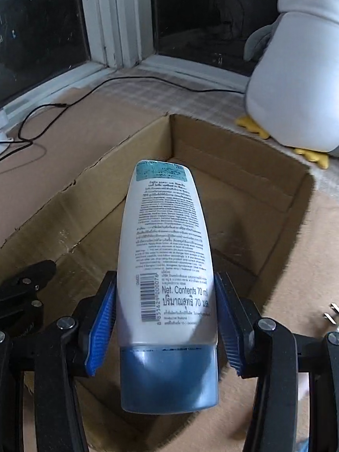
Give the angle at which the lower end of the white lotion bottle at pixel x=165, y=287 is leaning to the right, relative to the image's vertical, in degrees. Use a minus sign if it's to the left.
4
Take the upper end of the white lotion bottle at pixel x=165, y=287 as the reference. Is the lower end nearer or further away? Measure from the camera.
Nearer
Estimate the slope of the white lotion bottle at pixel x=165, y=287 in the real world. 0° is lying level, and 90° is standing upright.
0°
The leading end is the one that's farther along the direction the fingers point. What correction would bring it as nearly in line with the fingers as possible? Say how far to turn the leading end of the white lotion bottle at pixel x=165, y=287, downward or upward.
Turn it 40° down
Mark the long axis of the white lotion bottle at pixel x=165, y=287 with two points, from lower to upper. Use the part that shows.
x=175, y=413 and x=156, y=159
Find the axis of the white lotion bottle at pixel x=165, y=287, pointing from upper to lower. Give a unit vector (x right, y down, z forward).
(0.08, 0.84, -0.54)
